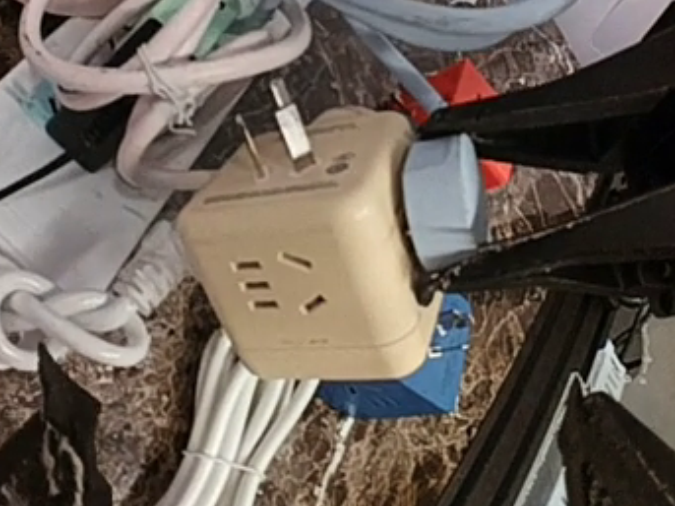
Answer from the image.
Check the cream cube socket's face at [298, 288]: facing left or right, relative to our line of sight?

Left.

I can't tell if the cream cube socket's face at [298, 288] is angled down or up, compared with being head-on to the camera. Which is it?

Down.

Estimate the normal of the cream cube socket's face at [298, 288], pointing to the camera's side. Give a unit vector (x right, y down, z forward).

[-0.34, 0.54, -0.77]

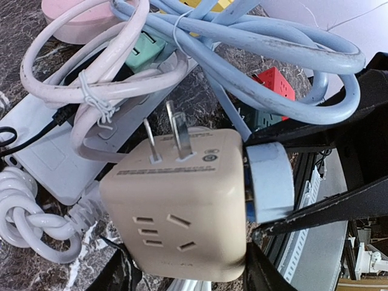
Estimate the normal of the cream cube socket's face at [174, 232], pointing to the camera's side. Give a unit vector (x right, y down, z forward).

[-0.16, 0.37, -0.91]

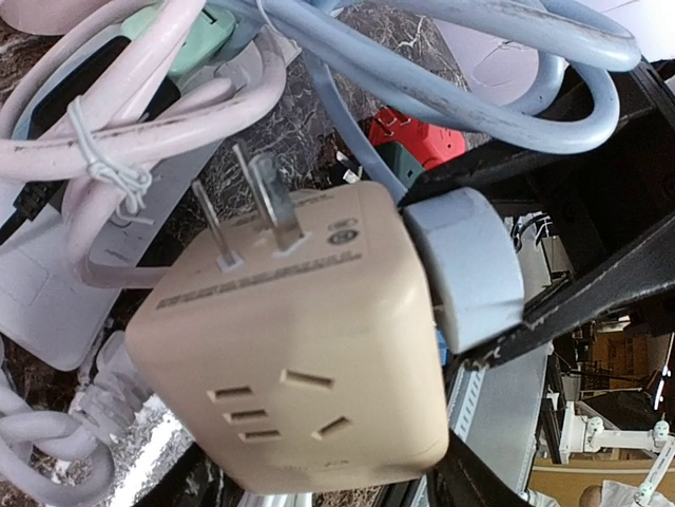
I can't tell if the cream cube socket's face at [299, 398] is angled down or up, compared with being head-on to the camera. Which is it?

Down.

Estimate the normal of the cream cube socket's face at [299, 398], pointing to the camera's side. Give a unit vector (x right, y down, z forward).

[0.00, 0.45, -0.89]

